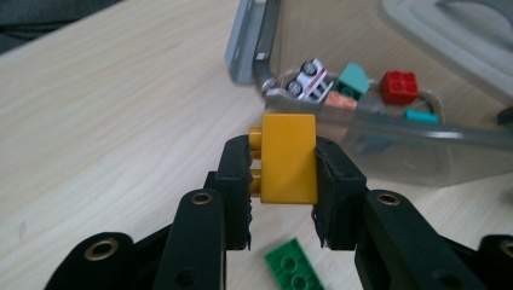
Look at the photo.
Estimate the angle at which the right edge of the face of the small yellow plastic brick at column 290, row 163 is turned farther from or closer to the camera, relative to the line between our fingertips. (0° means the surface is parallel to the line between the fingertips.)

2 degrees closer

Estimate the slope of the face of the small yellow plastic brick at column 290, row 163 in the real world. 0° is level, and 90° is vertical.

15 degrees

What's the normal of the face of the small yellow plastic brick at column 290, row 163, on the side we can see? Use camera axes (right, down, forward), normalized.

x=-0.03, y=-0.18, z=-0.98

